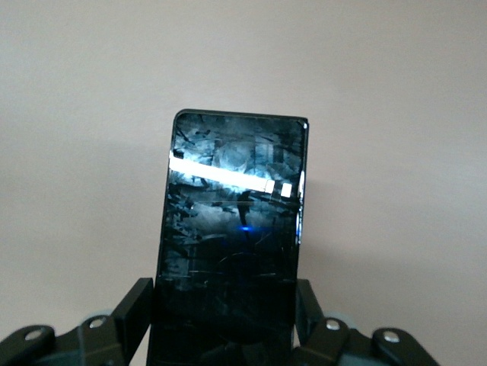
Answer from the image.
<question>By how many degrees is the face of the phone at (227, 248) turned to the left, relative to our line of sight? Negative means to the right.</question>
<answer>6</answer>
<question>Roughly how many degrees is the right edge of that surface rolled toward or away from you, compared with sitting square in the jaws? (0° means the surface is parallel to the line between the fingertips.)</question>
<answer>3° toward</answer>
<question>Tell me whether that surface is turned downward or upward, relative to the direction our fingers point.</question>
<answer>up</answer>
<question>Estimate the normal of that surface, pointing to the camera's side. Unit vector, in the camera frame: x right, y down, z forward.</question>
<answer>(-0.06, -0.12, -0.99)</answer>
